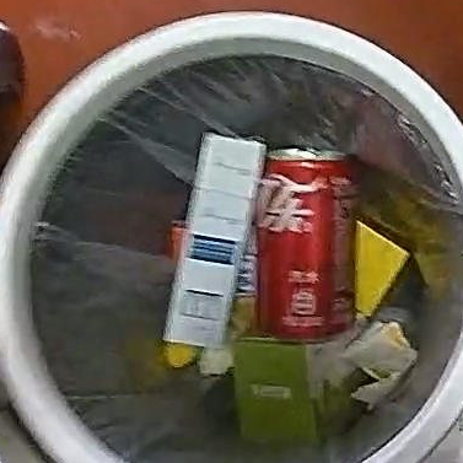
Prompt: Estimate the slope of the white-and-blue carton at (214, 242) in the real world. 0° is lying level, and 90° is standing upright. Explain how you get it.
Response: Ends: upper (235, 135); lower (193, 348)
Axis, lower to upper (right, down, forward): (0.19, -0.94, -0.27)
Up: (-0.25, -0.19, -0.95)
Result: 23 deg

